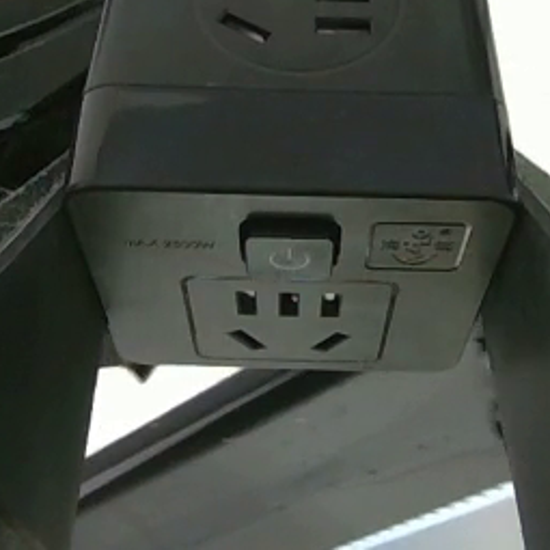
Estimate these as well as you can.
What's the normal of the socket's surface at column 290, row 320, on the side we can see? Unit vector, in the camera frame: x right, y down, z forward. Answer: [-0.04, 0.86, -0.50]
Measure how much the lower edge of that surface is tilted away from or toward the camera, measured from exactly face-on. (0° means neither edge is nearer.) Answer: Away by 63°.
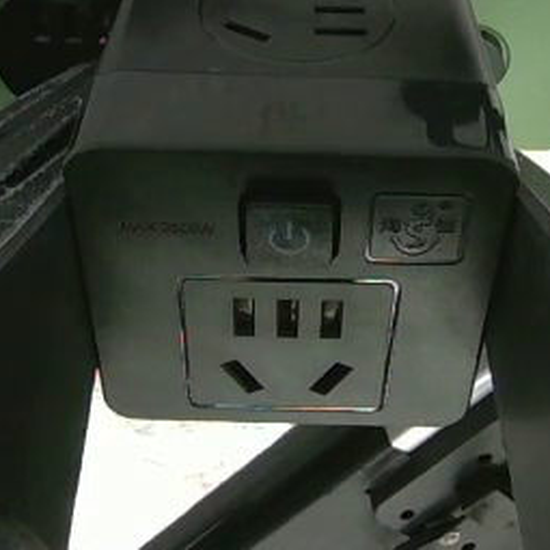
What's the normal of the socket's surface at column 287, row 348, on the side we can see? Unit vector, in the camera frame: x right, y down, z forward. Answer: [-0.01, 0.72, -0.70]
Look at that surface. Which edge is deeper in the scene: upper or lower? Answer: Lower.
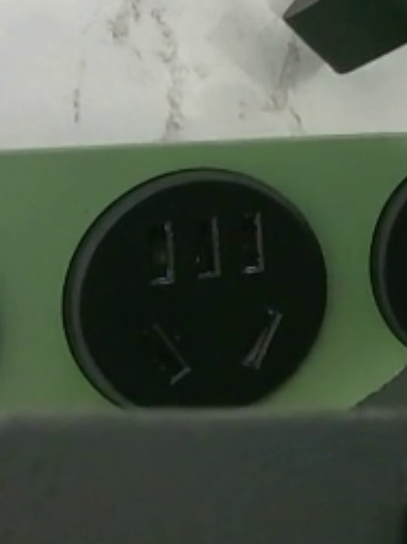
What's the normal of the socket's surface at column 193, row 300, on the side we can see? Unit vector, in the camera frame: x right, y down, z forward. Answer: [0.24, 0.07, -0.97]
